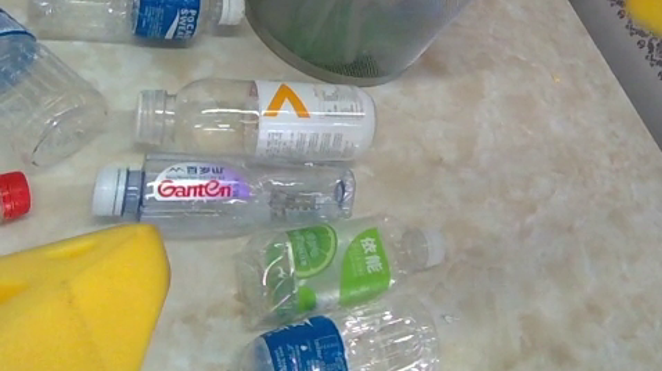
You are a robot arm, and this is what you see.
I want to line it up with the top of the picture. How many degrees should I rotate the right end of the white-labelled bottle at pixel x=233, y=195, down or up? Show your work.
Ends: right x=355, y=195; left x=93, y=195
Result: 0°
